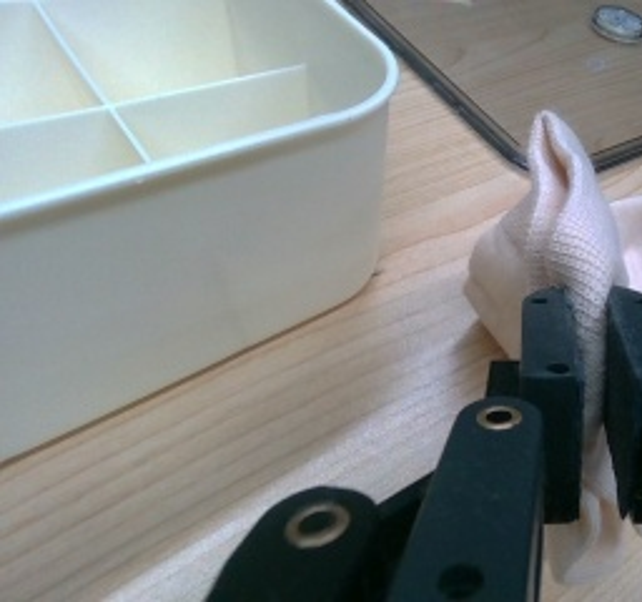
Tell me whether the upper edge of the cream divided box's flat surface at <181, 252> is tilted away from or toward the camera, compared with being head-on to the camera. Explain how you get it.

Normal (right, down, forward): x=0.50, y=0.70, z=-0.50
Result: toward the camera

